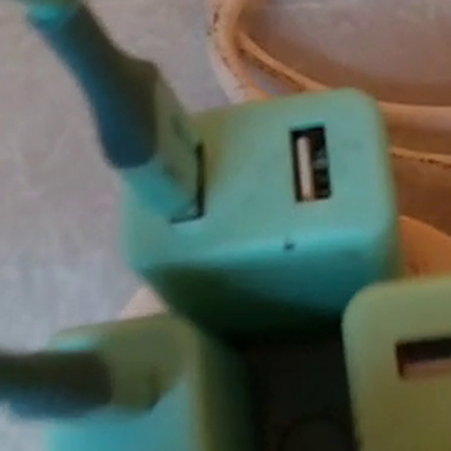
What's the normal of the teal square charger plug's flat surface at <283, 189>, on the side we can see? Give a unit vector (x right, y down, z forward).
[-0.24, -0.32, -0.92]
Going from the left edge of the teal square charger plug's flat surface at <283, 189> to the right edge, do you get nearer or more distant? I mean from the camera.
Nearer.
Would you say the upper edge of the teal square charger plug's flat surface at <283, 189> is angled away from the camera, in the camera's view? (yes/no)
Yes.
